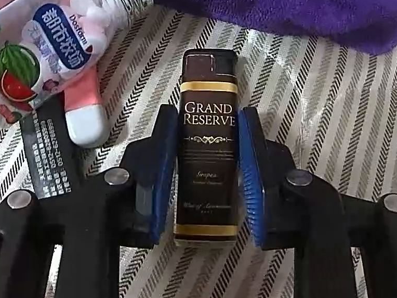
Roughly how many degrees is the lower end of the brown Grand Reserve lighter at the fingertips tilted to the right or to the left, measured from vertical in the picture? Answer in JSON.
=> {"direction": "none", "degrees": 0}
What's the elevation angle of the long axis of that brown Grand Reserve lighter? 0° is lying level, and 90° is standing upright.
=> 2 deg.
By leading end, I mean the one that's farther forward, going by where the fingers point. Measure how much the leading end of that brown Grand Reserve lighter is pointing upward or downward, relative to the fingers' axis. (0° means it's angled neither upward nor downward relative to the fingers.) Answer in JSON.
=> {"direction": "up", "degrees": 45}
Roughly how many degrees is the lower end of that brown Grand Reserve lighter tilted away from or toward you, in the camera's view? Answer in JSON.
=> {"direction": "toward", "degrees": 11}
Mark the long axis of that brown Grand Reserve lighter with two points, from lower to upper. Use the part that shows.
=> (209, 244) and (208, 49)
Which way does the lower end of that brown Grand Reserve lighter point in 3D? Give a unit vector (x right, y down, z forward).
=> [-0.01, 0.99, -0.17]
